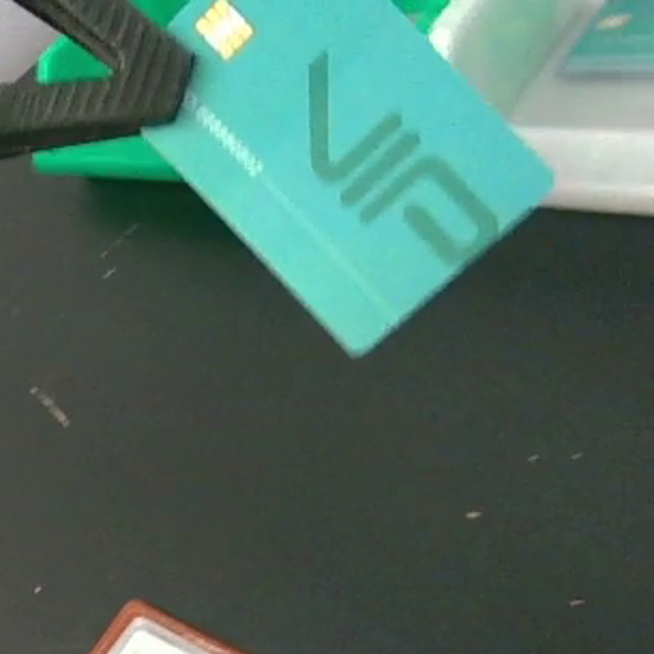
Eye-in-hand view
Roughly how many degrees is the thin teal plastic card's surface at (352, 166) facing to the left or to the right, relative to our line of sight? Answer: 11 deg right
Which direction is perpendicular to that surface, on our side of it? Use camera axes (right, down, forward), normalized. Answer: (0.18, -0.05, -0.98)
